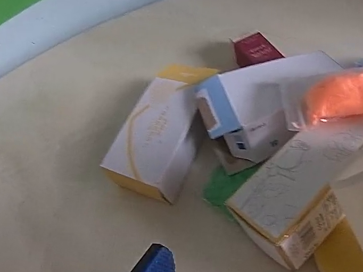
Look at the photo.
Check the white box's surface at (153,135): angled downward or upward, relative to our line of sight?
up
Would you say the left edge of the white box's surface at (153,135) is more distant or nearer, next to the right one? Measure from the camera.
more distant
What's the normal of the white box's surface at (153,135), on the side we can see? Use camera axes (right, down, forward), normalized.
x=-0.32, y=-0.53, z=-0.79
